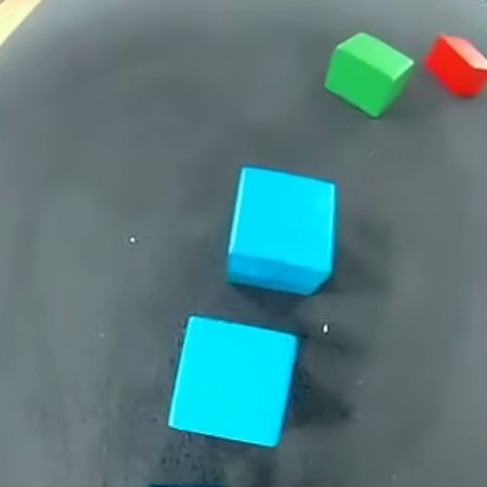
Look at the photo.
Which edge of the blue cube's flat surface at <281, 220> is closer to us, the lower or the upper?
Lower
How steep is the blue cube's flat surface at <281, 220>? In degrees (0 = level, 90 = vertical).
2°
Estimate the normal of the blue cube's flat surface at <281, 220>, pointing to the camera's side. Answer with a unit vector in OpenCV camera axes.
x=0.04, y=-0.38, z=-0.93
